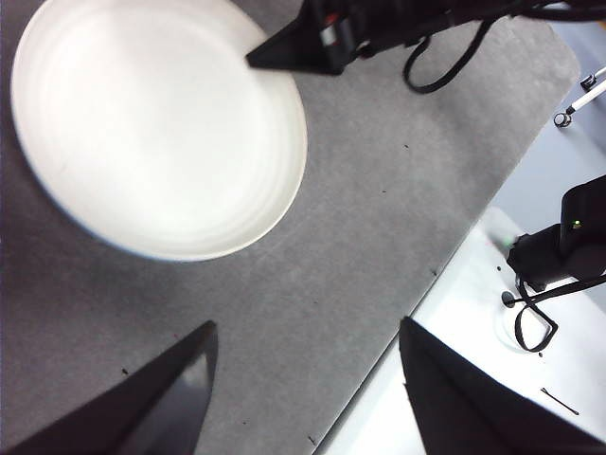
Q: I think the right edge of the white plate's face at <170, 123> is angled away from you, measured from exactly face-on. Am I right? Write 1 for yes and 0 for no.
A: 1
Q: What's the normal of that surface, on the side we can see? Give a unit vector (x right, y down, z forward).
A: (0.50, 0.04, -0.87)
